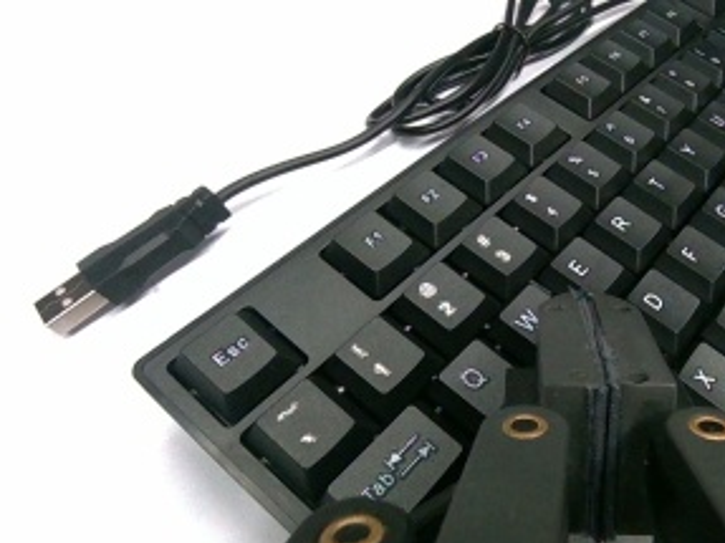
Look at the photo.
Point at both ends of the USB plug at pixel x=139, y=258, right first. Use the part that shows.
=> x=219, y=199 and x=46, y=324
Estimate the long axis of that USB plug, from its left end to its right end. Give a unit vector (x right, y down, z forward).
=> [0.71, -0.66, 0.23]
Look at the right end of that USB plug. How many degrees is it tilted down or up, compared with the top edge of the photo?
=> 36° up
